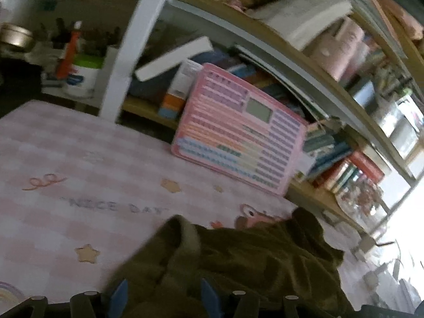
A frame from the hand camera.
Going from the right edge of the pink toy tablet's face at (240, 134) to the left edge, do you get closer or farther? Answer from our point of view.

closer

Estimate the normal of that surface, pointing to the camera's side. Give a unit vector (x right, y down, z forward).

[0.37, 0.11, -0.92]

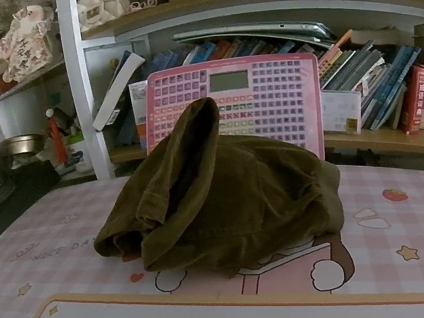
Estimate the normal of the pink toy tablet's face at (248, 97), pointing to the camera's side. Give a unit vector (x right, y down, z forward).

[-0.25, -0.11, -0.96]

